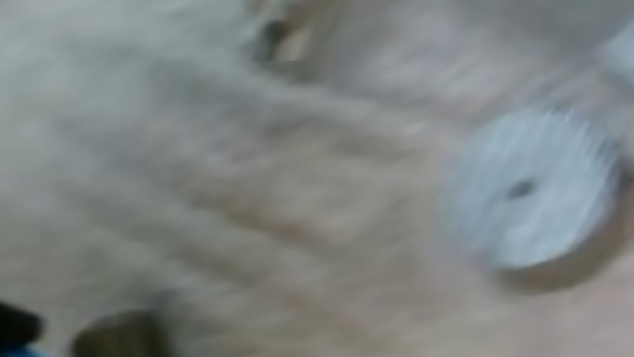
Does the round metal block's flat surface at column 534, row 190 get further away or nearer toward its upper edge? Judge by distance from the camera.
Further away

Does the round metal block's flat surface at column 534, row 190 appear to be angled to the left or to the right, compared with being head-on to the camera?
Left

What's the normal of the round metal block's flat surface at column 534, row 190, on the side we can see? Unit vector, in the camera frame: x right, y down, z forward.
x=-0.46, y=-0.33, z=-0.82

